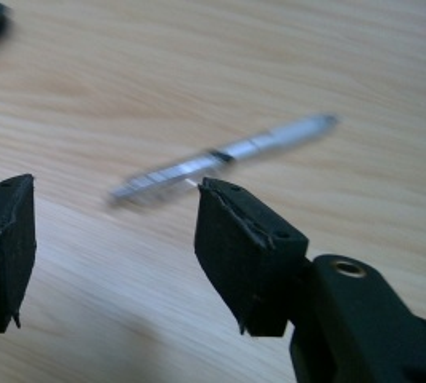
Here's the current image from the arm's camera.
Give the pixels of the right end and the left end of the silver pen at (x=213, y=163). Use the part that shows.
(x=336, y=116) and (x=113, y=200)
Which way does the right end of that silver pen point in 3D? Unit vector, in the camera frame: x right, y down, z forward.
[0.73, -0.32, 0.60]
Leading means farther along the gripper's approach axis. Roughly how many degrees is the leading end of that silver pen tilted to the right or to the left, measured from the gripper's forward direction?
66° right.
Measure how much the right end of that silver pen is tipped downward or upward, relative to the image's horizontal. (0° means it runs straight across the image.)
21° up.
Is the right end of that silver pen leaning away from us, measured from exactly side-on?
Yes.
